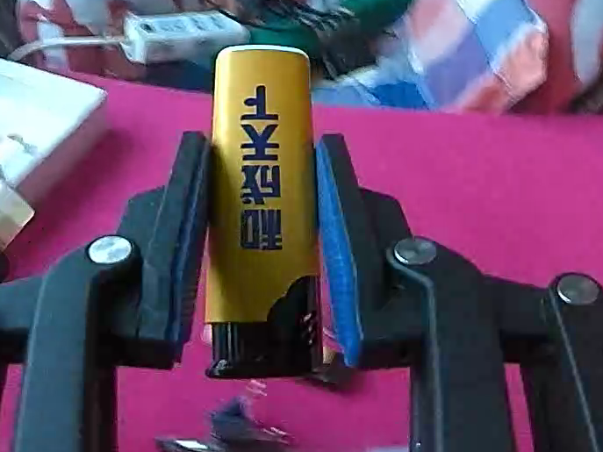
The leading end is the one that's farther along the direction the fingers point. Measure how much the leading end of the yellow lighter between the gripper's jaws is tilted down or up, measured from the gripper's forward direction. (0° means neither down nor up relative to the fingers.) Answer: up by 39 degrees
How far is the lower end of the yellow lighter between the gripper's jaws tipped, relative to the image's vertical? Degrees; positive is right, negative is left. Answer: -1
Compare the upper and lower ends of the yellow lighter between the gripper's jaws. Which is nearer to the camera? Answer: lower
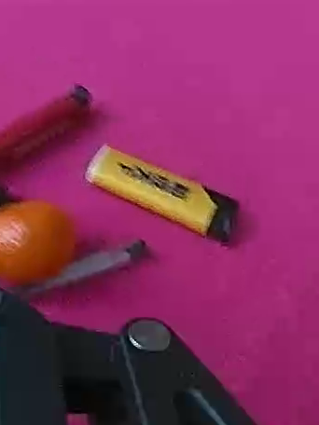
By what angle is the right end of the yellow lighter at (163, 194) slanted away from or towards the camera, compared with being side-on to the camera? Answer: towards by 7 degrees
